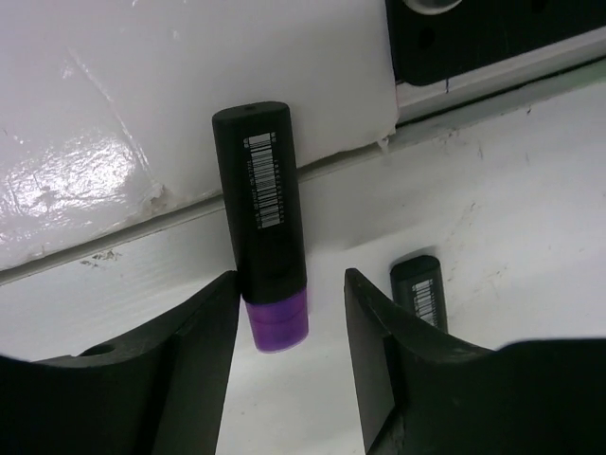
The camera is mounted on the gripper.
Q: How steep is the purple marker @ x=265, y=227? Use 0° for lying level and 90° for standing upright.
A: 9 degrees
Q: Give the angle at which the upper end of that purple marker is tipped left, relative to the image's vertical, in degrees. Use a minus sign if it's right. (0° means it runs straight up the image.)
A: 7
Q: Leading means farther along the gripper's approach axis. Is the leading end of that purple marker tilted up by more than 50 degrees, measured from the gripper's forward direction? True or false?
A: true
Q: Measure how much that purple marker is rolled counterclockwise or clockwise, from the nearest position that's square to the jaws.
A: 3 degrees counterclockwise
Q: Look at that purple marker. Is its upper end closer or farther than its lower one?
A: closer
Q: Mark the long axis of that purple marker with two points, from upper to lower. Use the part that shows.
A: x=251, y=103 and x=280, y=350
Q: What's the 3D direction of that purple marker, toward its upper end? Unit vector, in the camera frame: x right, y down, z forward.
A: [-0.06, -0.91, -0.41]
